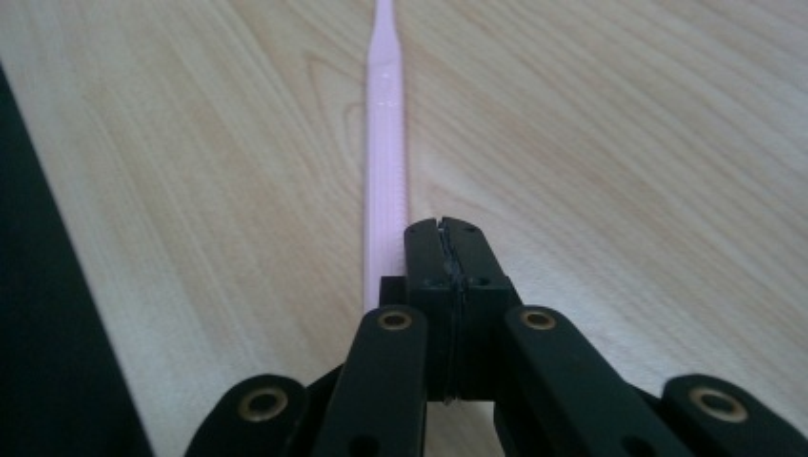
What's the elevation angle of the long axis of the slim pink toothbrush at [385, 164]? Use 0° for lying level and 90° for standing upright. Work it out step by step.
Ends: upper [385, 0]; lower [384, 311]
Axis, lower to upper (right, down, forward): x=-0.02, y=-0.92, z=0.40
Up: x=-0.09, y=-0.38, z=-0.92
Result: 1°
